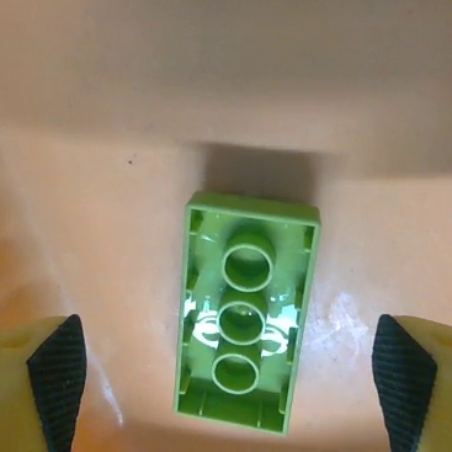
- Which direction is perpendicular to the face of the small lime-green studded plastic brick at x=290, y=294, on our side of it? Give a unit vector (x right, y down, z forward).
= (-0.16, 0.41, -0.90)
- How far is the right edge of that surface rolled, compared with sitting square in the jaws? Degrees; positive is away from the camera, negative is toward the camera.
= -9
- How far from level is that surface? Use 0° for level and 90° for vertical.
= 2°.
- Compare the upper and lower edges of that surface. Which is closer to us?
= The upper edge.
